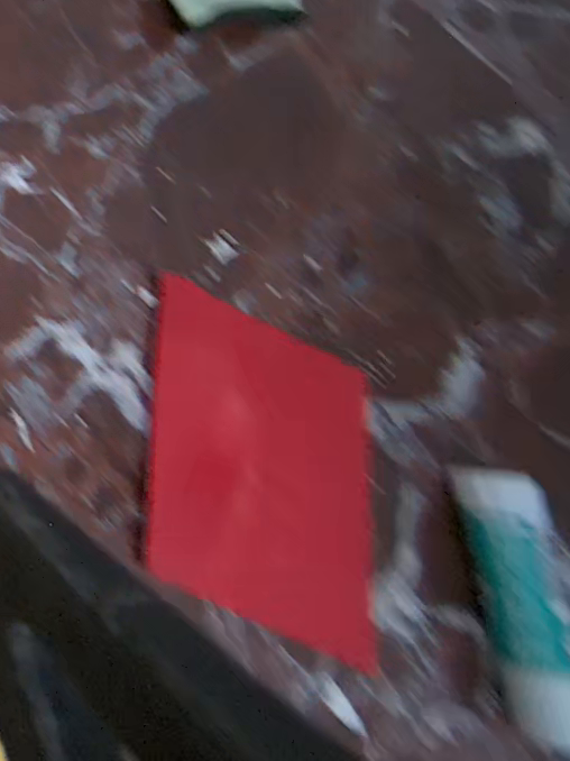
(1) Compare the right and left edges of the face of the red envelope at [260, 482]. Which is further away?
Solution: right
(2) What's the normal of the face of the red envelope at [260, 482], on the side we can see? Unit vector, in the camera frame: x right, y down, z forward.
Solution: [0.83, -0.06, -0.56]
